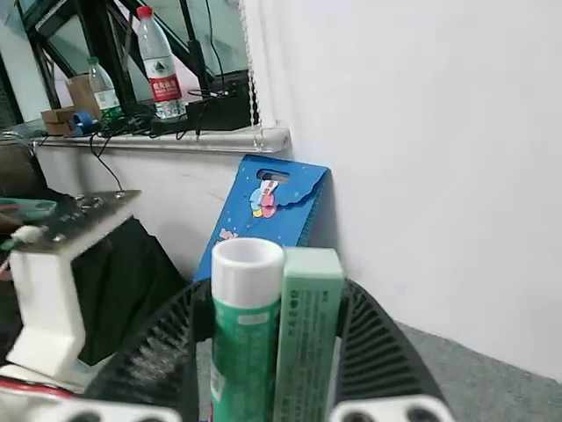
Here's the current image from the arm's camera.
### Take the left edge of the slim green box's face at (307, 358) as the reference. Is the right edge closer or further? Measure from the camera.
further

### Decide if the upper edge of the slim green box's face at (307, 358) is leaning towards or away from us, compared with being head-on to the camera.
towards us

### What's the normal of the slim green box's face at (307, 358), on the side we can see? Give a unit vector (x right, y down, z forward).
x=0.09, y=0.31, z=-0.95

